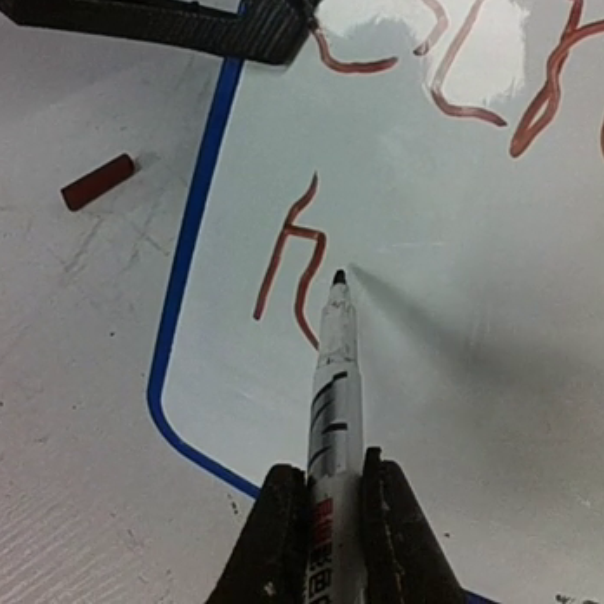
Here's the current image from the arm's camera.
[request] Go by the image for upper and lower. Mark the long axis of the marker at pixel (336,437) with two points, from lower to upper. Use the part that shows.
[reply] (333,603) and (338,271)
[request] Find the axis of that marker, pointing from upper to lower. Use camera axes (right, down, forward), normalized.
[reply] (-0.06, 0.57, -0.82)
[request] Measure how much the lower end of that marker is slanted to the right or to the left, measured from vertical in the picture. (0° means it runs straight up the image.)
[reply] left by 1°
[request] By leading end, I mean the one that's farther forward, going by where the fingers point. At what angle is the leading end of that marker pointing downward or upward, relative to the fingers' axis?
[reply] down by 3°
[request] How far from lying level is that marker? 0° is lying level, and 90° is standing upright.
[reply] 26°
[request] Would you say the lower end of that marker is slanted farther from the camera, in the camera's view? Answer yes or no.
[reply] no
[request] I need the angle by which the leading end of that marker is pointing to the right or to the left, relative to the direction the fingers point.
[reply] right by 1°
